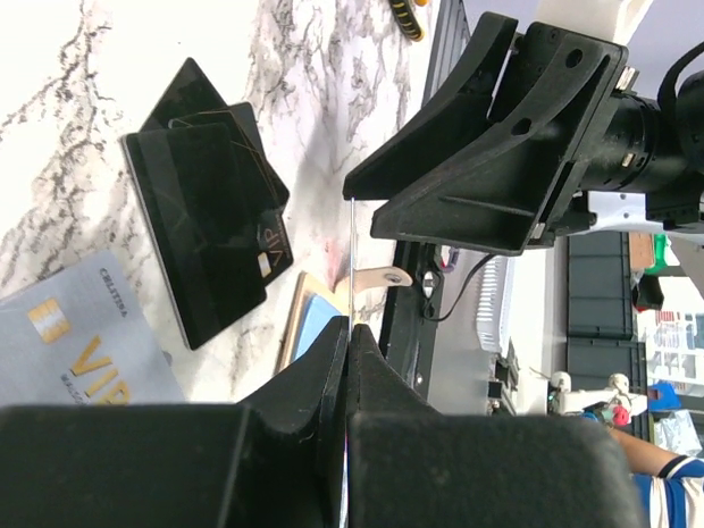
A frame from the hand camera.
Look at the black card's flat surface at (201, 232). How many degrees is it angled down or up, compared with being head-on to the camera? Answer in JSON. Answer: {"direction": "up", "degrees": 4}
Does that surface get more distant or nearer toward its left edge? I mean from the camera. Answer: nearer
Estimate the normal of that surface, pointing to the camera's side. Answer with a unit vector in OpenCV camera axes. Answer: (0.89, -0.01, -0.45)
